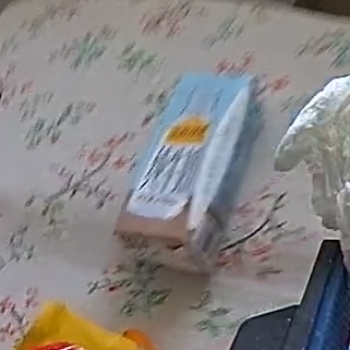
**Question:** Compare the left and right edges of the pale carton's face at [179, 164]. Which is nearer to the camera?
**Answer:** The right edge

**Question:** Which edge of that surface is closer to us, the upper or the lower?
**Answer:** The lower edge

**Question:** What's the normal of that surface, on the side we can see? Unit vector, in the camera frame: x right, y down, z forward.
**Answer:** [-0.37, -0.61, -0.70]

